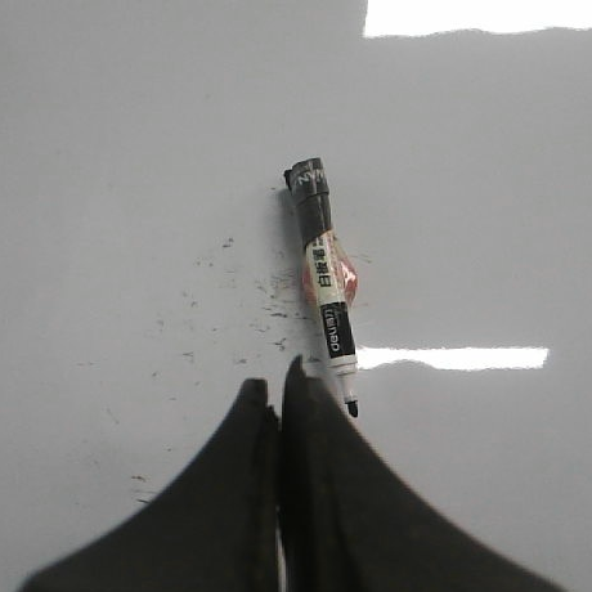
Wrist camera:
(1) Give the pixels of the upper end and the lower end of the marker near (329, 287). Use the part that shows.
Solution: (304, 160) and (353, 416)
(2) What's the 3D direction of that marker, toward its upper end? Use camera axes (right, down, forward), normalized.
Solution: x=-0.17, y=-0.97, z=0.15
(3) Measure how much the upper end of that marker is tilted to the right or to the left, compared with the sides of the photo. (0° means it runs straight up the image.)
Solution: 11° left
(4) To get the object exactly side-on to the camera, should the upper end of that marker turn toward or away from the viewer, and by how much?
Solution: turn it 9° toward the viewer
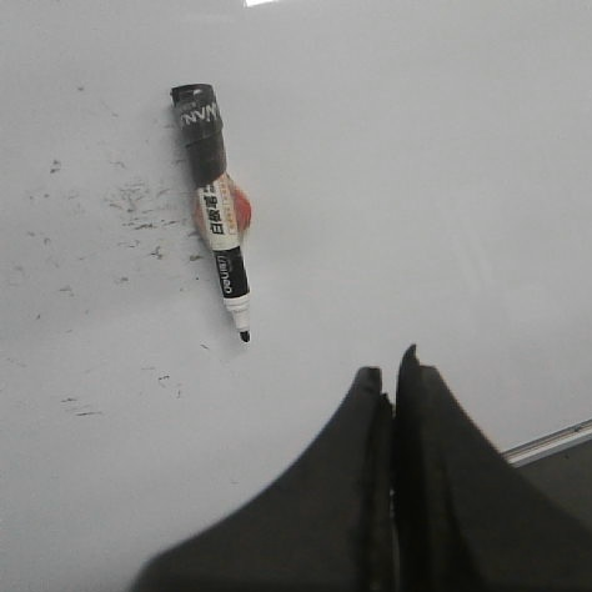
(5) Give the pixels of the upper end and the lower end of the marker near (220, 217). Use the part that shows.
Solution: (190, 84) and (247, 341)
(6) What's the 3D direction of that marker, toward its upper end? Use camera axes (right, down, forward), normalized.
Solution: x=-0.16, y=-0.89, z=-0.42
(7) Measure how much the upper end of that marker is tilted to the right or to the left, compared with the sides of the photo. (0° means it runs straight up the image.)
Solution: 13° left
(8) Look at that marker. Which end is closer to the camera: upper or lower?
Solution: upper
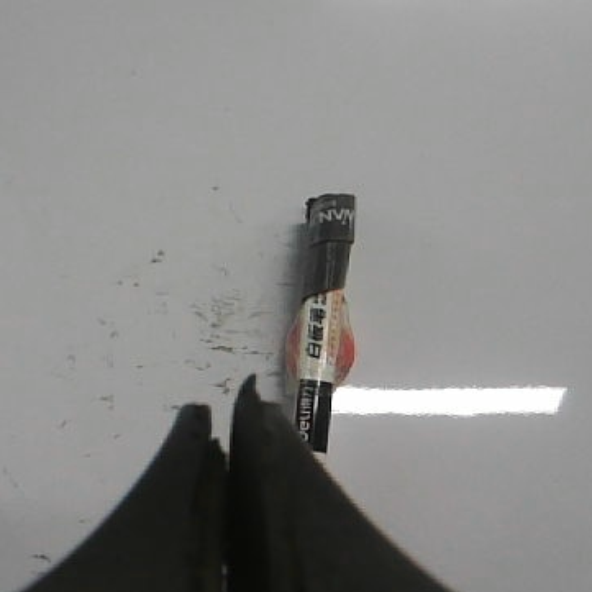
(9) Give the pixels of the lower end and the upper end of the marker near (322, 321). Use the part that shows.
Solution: (309, 450) and (335, 194)
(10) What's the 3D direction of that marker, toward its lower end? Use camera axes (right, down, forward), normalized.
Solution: x=-0.11, y=0.98, z=-0.16
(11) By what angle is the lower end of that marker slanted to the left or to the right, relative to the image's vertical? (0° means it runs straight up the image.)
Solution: 6° left
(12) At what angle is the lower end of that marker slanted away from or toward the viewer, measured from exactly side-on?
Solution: 8° toward
